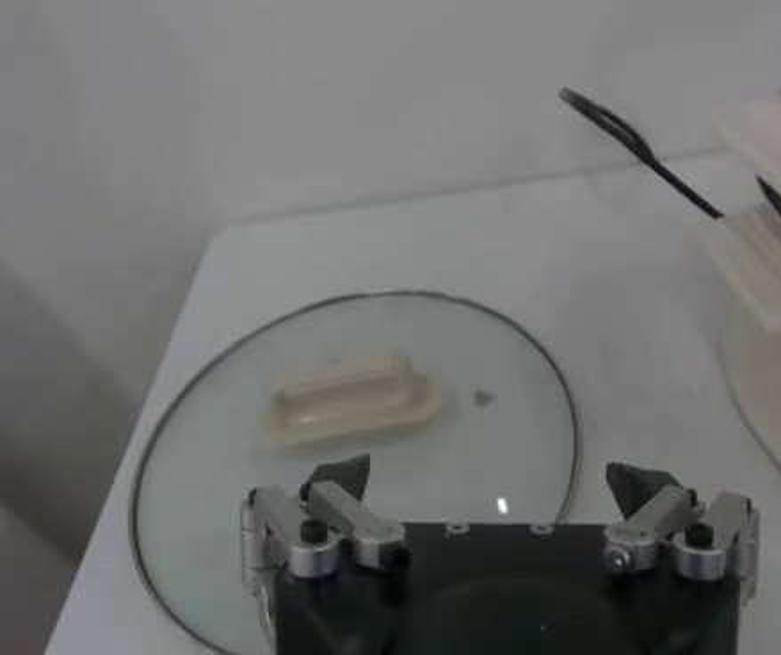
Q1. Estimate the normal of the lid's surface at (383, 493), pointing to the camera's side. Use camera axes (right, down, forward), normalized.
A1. [-0.17, -0.72, -0.67]

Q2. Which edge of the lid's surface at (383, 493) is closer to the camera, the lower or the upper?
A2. the lower edge

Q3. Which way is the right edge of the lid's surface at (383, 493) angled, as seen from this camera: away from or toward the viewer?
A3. toward the viewer

